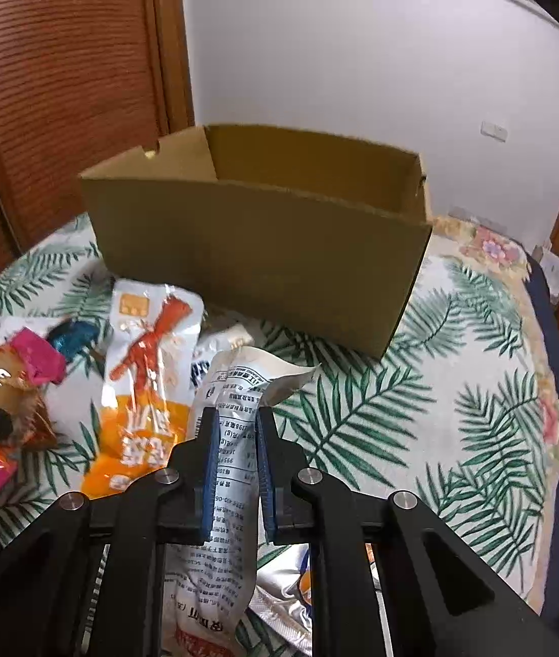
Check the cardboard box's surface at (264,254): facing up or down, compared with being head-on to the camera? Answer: Down
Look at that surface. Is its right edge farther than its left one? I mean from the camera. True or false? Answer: False
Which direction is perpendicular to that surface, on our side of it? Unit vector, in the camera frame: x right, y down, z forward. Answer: (-0.38, 0.68, -0.62)
